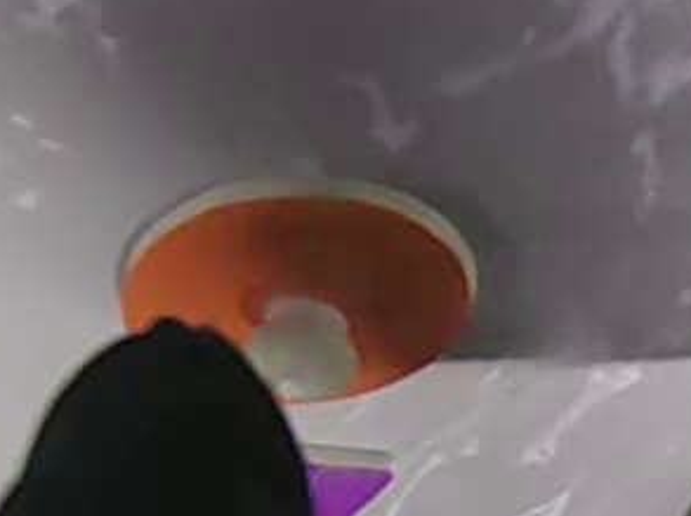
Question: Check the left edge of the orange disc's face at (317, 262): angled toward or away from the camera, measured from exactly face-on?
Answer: away

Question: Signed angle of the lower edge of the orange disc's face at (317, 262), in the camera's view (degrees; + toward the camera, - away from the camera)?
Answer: -49

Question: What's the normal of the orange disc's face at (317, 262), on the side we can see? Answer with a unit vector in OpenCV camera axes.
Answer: x=-0.15, y=0.75, z=-0.65

